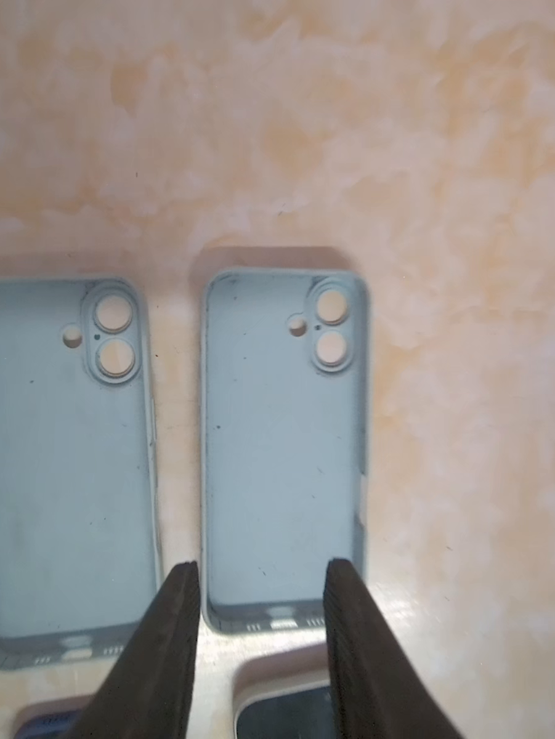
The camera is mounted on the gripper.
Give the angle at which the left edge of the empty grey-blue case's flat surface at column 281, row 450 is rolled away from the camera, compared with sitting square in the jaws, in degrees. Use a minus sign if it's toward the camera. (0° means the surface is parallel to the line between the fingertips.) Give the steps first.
Normal (right, down, forward): (0.15, 0.08, -0.98)
Line between the fingertips: (1.00, 0.00, 0.06)
Result: -6

